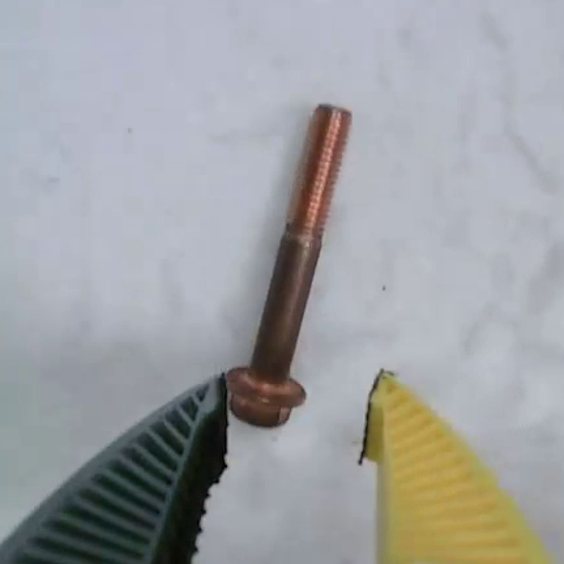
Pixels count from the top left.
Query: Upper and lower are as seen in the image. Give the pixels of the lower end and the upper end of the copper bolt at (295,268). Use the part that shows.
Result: (254,424) and (336,107)
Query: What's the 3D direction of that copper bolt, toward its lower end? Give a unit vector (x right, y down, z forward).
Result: (-0.24, 0.96, 0.13)
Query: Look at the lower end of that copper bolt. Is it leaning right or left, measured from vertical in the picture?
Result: Left
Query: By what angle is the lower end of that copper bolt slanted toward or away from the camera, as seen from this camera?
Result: 7° away
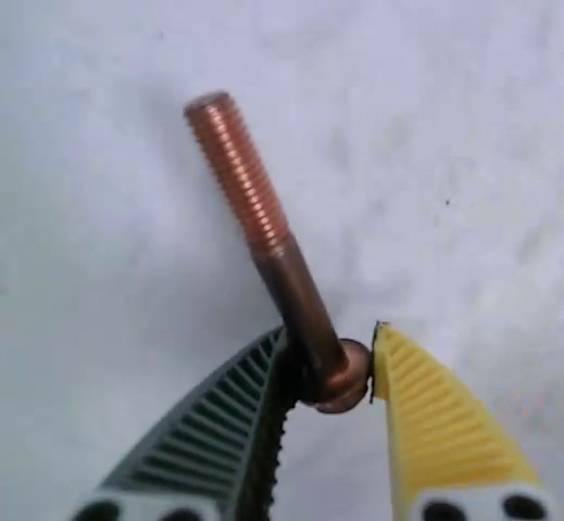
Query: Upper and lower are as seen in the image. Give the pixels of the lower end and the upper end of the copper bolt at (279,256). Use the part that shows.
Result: (353,406) and (200,97)
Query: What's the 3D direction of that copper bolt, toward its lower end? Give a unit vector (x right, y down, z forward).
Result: (0.42, 0.85, 0.33)
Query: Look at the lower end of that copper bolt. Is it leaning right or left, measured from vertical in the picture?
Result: Right
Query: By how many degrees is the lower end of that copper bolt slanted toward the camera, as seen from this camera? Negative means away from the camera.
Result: -21
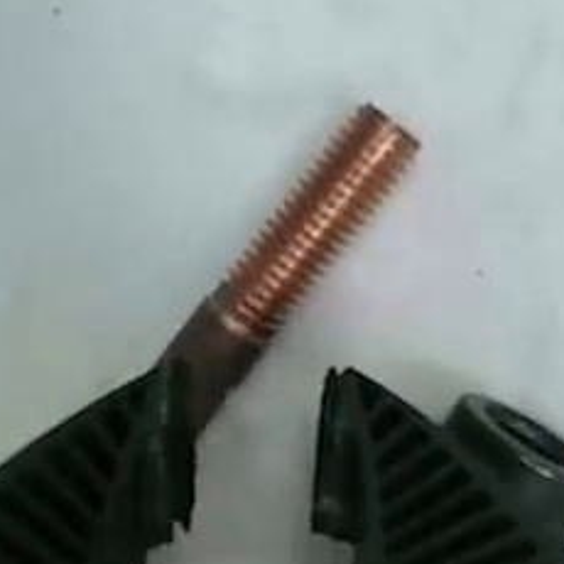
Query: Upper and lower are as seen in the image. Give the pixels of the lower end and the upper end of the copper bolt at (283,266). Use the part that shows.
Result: (169,406) and (397,124)
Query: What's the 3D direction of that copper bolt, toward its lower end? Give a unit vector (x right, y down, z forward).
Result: (-0.60, 0.74, 0.31)
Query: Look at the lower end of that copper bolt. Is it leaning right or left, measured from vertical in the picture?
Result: Left
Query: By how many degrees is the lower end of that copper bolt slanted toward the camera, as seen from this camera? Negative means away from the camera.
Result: -18
